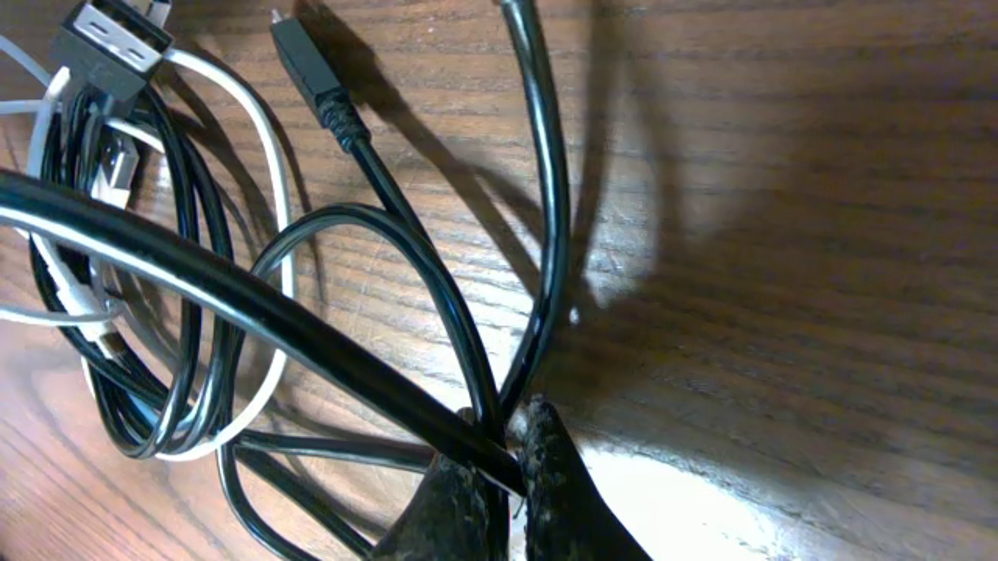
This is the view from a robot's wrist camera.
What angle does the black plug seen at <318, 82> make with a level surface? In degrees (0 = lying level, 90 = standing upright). 3 degrees
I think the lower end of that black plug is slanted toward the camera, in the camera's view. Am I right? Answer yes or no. yes
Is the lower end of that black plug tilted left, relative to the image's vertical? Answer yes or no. no
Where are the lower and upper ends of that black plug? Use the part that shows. <358, 145> and <272, 11>
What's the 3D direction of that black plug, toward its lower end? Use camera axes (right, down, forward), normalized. x=0.55, y=0.83, z=-0.13
